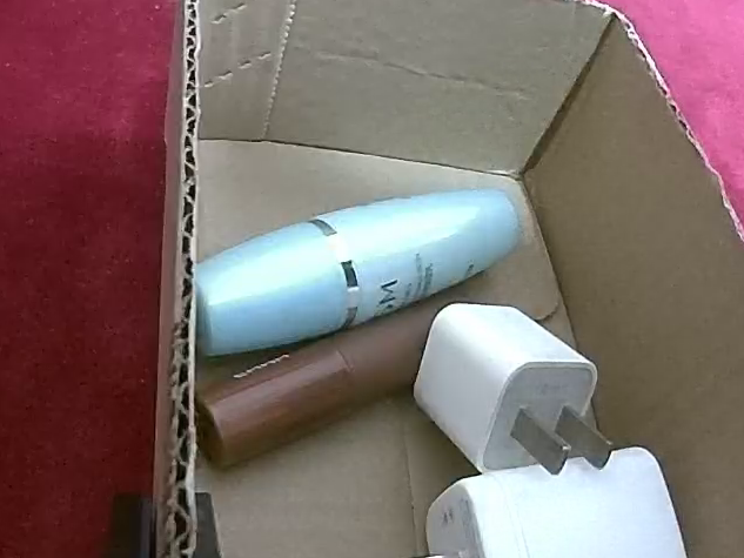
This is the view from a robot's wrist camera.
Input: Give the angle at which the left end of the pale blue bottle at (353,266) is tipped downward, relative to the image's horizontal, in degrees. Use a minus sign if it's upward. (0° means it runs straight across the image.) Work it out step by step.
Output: Ends: left (190,327); right (515,206)
Result: 20
